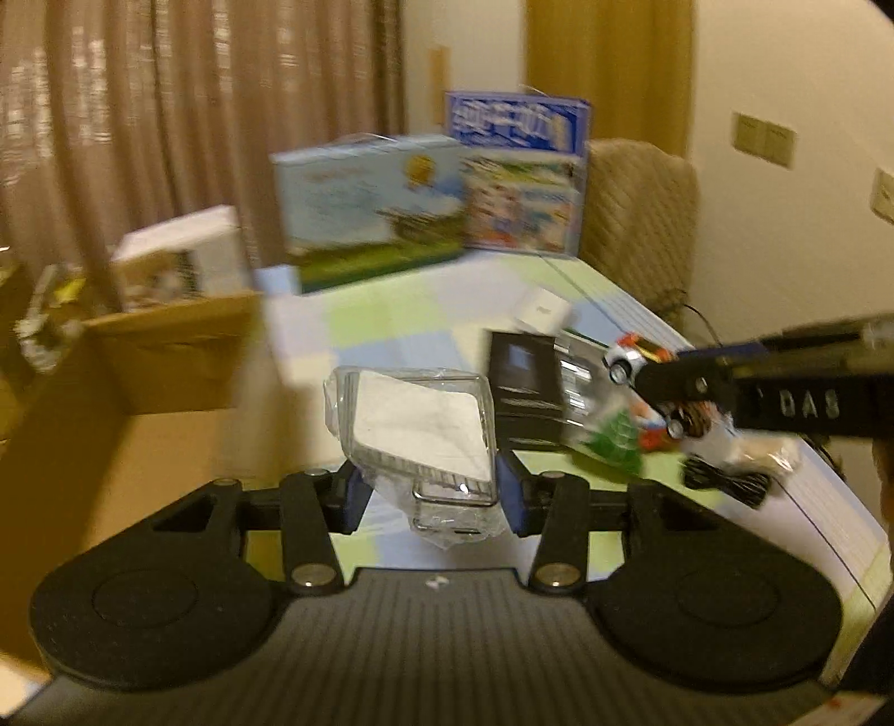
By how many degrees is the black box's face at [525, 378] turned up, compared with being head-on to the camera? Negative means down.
50
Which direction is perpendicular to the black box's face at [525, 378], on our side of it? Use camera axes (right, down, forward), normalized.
x=0.02, y=-0.78, z=-0.63
